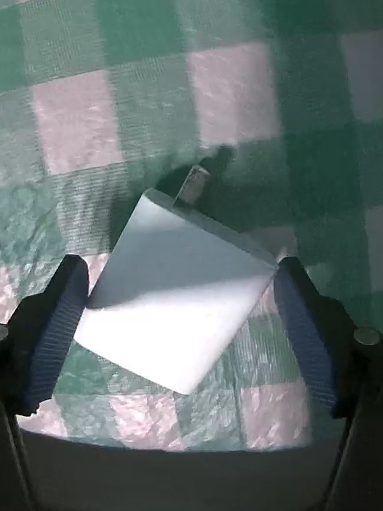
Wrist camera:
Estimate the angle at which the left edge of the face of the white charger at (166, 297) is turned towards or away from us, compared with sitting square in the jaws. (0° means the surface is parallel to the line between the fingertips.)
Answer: away by 3°
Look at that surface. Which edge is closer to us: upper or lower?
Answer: upper
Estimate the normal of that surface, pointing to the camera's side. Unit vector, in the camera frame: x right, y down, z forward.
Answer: [-0.02, 0.26, -0.96]
